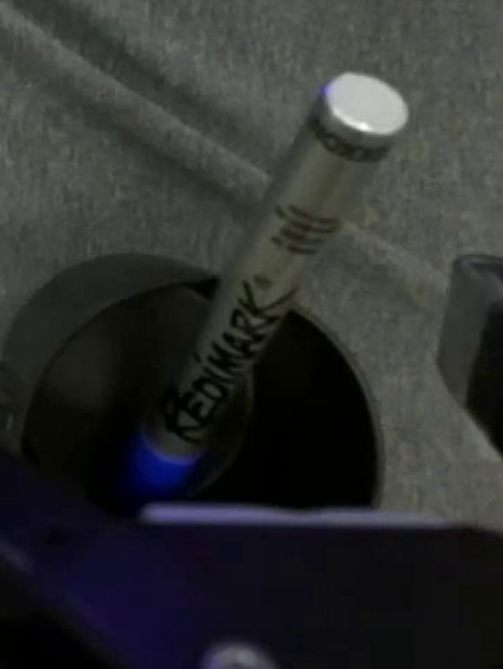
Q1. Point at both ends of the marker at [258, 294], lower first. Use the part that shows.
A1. [139, 506] and [378, 78]

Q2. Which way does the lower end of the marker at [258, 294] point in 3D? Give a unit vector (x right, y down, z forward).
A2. [-0.32, 0.56, 0.77]

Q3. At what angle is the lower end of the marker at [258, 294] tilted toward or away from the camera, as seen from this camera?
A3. 51 degrees away

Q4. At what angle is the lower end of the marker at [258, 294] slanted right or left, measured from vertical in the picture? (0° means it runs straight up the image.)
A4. 29 degrees left

